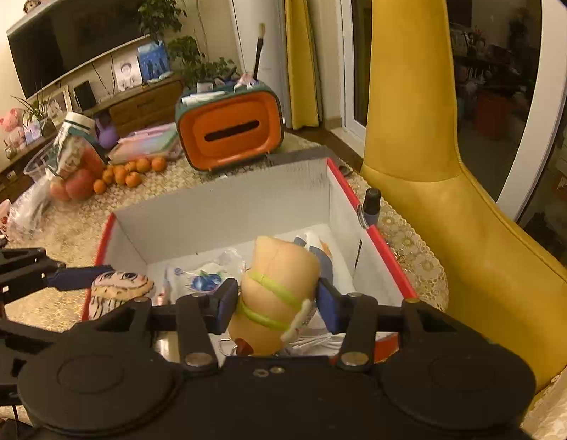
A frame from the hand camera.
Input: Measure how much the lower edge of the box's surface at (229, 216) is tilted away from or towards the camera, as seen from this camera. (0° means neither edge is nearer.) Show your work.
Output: Normal (right, down, forward): (0.21, 0.65, -0.73)
Result: Away by 40°
